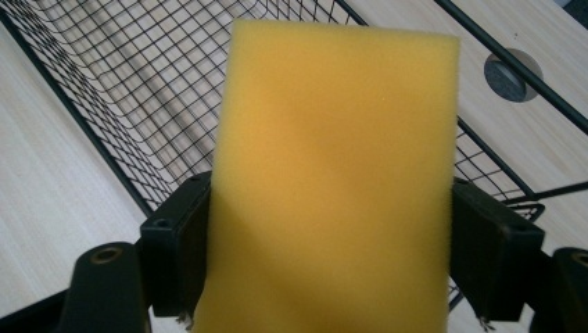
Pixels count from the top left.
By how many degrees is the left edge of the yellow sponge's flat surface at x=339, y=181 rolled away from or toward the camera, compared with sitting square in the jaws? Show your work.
Normal (right, down, forward): (-0.02, -0.05, -1.00)
Line between the fingertips: (1.00, 0.01, 0.01)
Result: 1 deg away from the camera.

